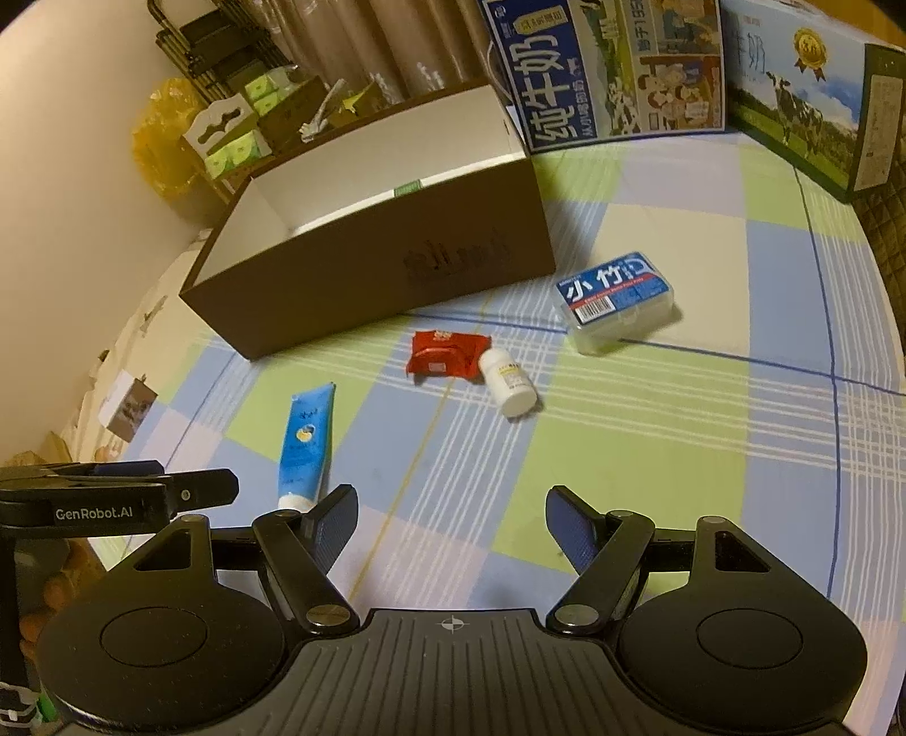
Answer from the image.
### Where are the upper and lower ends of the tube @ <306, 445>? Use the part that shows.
<316, 379> and <298, 511>

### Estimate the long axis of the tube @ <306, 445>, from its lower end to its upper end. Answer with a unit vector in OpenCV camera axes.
x=-0.13, y=-0.62, z=0.77

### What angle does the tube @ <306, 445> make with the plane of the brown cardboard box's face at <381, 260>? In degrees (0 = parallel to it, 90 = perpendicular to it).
73 degrees

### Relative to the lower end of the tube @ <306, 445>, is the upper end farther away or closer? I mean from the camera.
Farther away

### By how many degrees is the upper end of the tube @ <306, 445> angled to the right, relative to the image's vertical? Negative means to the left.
8

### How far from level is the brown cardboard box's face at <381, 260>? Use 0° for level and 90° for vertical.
89 degrees

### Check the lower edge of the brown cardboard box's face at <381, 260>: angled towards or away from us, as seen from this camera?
Away

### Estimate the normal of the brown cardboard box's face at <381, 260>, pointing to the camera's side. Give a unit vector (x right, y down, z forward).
x=0.05, y=0.82, z=-0.57

